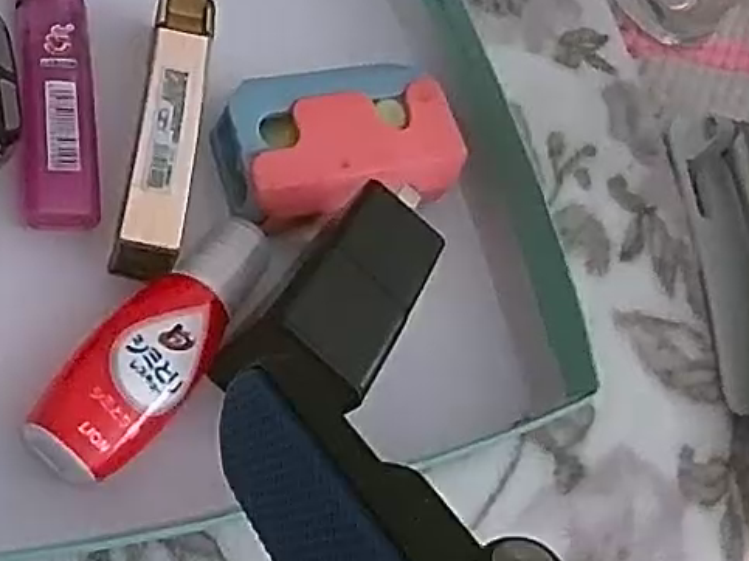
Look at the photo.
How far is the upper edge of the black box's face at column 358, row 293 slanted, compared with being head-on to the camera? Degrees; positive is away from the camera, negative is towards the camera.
25
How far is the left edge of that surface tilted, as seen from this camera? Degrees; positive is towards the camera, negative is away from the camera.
31
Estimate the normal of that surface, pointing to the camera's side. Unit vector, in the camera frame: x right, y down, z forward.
[0.49, -0.39, -0.78]
